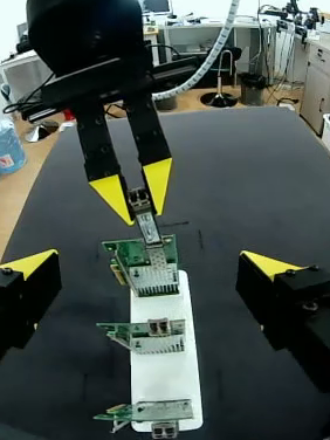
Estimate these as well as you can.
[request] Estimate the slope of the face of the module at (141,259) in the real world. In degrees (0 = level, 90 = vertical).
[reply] 84°
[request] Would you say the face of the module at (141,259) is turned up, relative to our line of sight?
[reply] no
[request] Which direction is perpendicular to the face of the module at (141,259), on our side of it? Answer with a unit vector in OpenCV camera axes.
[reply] [0.03, 0.73, -0.68]
